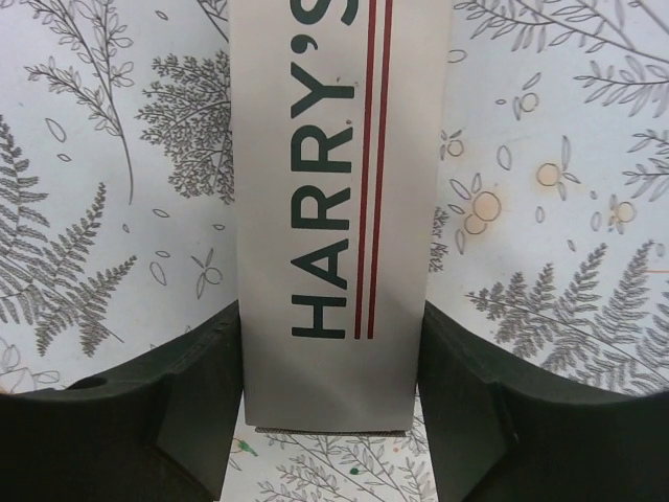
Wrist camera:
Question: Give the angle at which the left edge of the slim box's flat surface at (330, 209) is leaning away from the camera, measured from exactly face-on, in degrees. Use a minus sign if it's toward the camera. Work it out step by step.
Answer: Normal (right, down, forward): x=-0.02, y=0.28, z=-0.96
Result: 2

